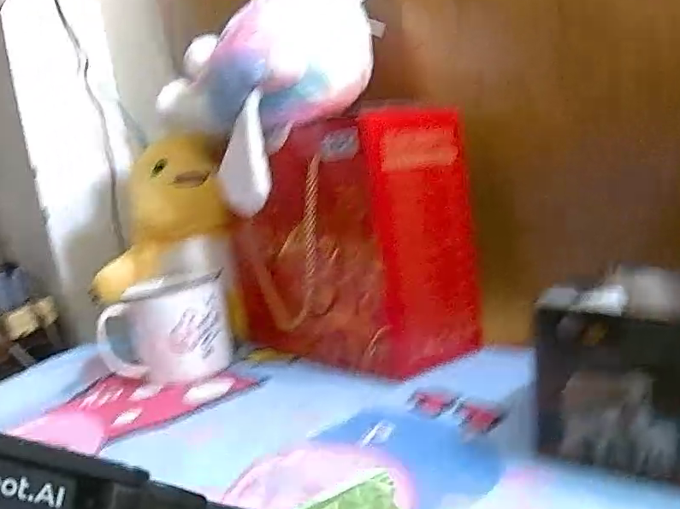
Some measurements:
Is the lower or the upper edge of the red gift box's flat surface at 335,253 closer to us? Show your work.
Normal (right, down, forward): [-0.74, 0.19, -0.64]
Result: Upper.
